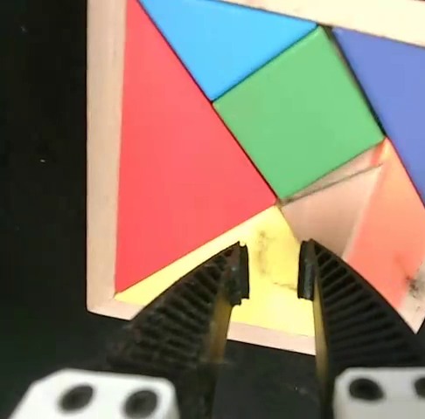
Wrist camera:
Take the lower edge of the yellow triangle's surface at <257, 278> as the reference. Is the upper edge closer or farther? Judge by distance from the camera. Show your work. Normal (right, down, forward): x=-0.12, y=0.43, z=-0.89
Result: Closer.
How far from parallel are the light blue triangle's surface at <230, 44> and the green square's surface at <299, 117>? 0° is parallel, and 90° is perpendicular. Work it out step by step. Normal (right, down, forward): x=-0.15, y=0.40, z=-0.91
Other normal: x=-0.16, y=0.41, z=-0.90
Result: 1 degree.
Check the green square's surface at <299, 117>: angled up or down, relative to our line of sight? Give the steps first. Normal (right, down, forward): x=-0.16, y=0.41, z=-0.90
Result: Down.
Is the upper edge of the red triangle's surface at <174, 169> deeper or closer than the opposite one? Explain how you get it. Normal (right, down, forward): x=-0.15, y=0.41, z=-0.90
Result: Closer.
